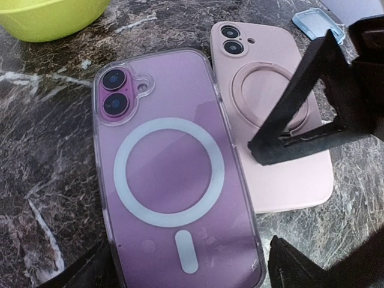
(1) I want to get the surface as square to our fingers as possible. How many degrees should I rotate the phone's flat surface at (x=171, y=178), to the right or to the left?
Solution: Turn it 7° to the left
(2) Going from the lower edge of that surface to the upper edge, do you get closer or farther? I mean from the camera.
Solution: Farther
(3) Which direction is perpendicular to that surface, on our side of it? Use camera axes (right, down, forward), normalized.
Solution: (0.09, -0.31, -0.95)
